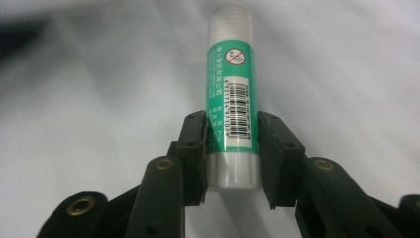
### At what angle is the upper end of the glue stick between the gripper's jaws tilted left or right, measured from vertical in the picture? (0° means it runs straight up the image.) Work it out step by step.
Ends: upper [228, 5]; lower [233, 190]
Result: Left by 1°

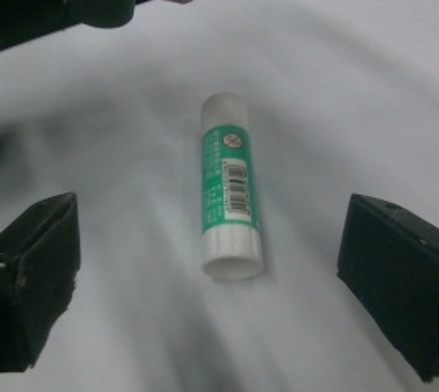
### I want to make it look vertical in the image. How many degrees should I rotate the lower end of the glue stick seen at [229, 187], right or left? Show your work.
Ends: lower [237, 279]; upper [220, 93]
Result: Turn it left by 5°

